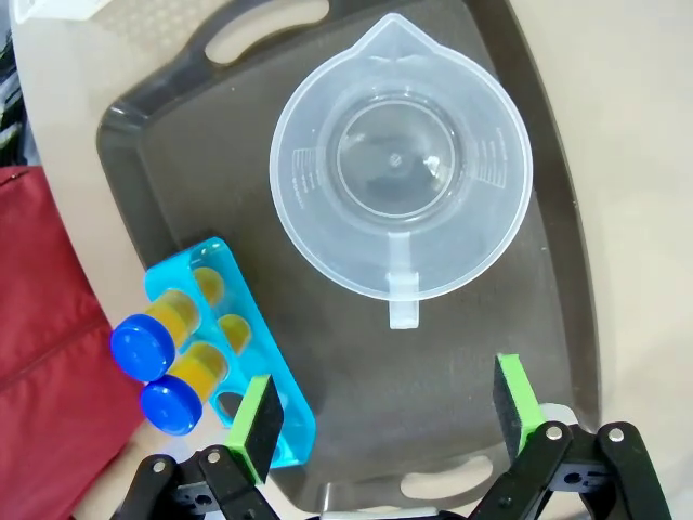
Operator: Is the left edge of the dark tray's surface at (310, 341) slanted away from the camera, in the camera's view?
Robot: yes
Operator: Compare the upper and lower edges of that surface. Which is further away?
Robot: the lower edge
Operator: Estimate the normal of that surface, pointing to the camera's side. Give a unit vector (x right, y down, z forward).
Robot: x=-0.11, y=0.30, z=-0.95
